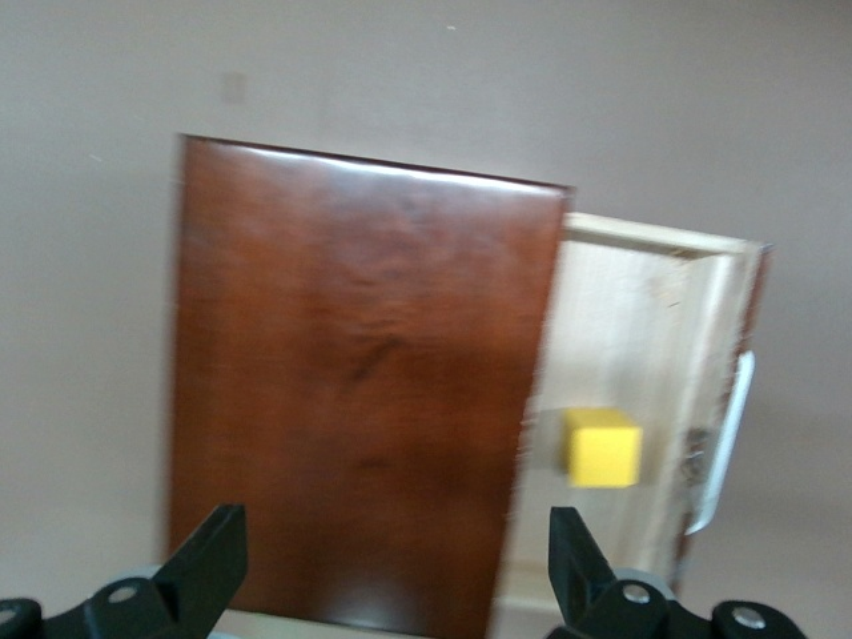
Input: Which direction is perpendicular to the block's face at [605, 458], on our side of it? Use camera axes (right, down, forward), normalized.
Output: [-0.03, 0.10, -0.99]
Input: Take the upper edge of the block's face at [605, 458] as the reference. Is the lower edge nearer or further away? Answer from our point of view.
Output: further away
